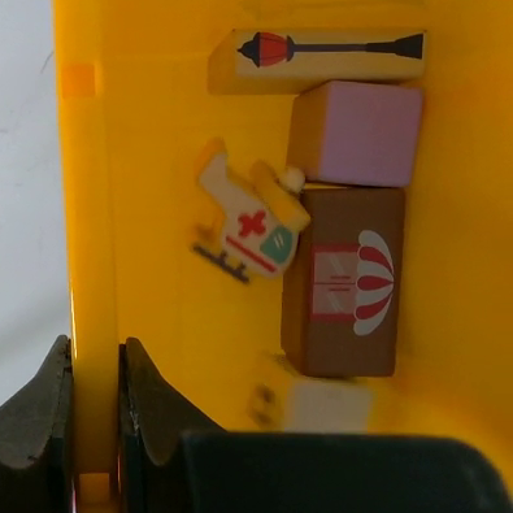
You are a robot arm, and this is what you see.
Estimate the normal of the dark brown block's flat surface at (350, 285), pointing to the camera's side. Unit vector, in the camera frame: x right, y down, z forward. (0.27, 0.16, -0.95)
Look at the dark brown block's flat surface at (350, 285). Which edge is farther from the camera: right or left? the right edge
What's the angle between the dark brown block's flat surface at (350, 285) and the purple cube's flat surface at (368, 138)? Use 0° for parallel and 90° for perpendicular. 6 degrees
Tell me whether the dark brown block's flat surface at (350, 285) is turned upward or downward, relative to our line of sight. downward
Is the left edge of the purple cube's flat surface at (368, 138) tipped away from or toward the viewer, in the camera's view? toward the viewer
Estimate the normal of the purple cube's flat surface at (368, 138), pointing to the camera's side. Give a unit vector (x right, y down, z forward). (0.37, 0.15, -0.92)
